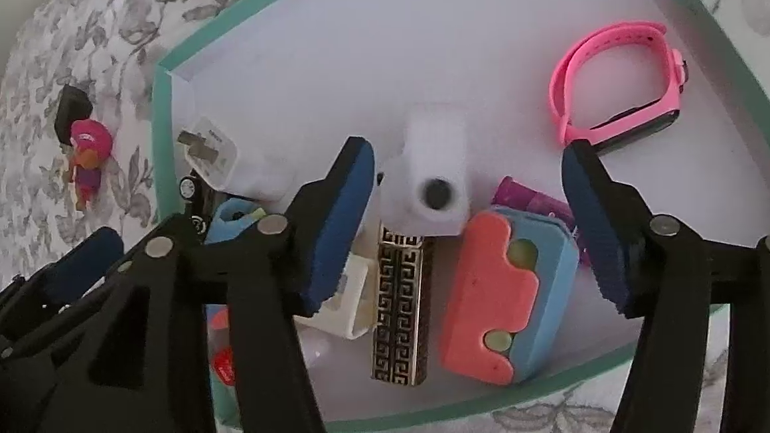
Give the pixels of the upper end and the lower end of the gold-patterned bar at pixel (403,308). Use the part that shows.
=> (407,230) and (400,385)
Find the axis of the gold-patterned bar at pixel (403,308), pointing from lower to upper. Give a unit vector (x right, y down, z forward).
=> x=0.09, y=-1.00, z=-0.02
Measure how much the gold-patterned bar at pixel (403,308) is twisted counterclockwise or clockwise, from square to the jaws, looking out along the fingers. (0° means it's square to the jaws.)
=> 3 degrees clockwise
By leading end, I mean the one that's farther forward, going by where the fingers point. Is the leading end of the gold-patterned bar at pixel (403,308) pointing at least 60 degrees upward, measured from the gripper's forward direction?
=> nope
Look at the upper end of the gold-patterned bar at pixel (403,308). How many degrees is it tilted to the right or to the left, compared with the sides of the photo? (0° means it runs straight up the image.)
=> 3 degrees to the right
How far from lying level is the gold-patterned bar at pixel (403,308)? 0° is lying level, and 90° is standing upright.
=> 1 degree
